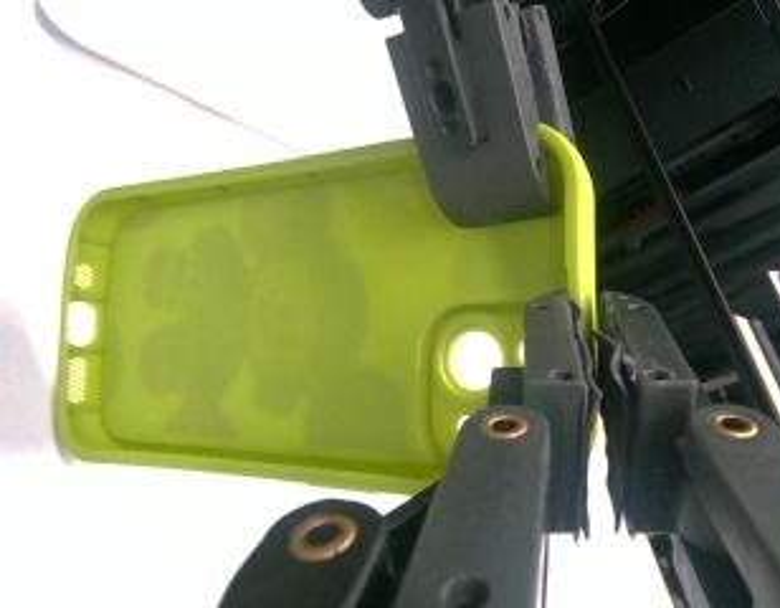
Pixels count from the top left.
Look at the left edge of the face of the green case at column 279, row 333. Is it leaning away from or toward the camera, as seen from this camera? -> Away from the camera.
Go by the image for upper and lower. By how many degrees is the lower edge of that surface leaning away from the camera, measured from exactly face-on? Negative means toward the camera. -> -3
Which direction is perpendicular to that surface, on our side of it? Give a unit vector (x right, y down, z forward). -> x=-0.52, y=-0.08, z=-0.85
